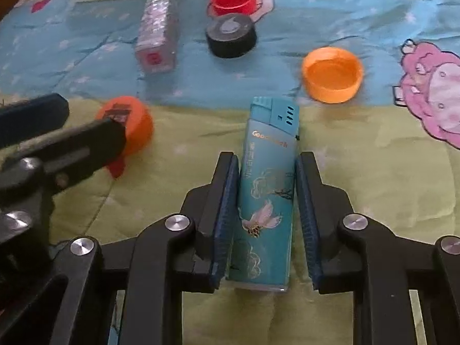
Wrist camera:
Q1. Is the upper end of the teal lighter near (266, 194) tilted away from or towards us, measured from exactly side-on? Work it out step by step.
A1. Ends: upper (273, 97); lower (259, 290)
Axis, lower to upper (right, down, forward): [0.12, -0.95, 0.30]
Result: away

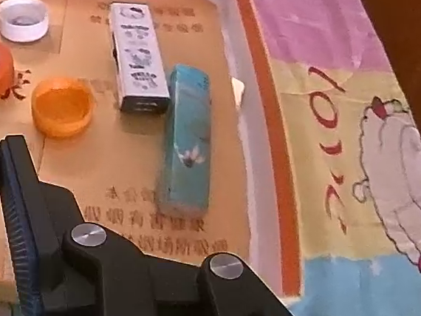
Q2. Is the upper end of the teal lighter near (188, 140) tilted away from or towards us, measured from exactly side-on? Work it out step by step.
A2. Ends: upper (192, 64); lower (179, 216)
Axis, lower to upper (right, down, forward): [0.03, -0.84, 0.54]
Result: away

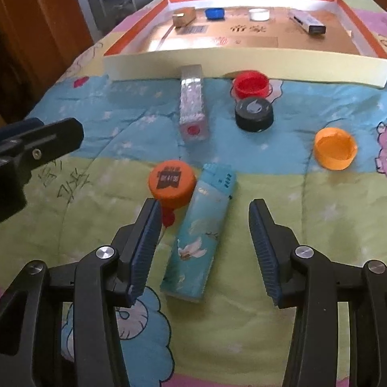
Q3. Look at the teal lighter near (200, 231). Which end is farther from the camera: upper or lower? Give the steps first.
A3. Ends: upper (221, 163); lower (178, 298)
Axis, lower to upper (right, down, forward): [0.30, -0.84, 0.44]
Result: upper

